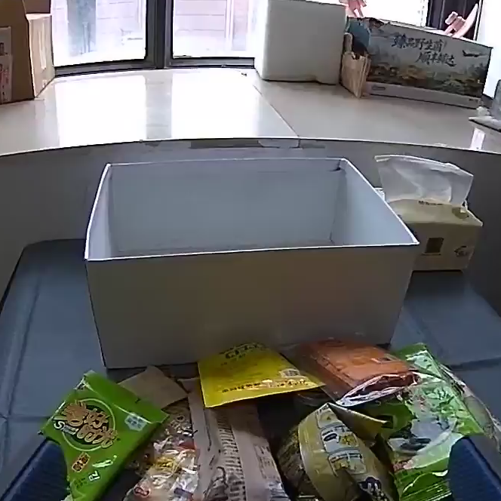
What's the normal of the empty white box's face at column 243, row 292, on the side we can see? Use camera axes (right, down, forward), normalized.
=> x=0.17, y=0.53, z=-0.83
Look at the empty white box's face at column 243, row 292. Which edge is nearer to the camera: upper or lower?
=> The upper edge.
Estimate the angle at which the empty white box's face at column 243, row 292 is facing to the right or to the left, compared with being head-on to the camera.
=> To the right by 11 deg.
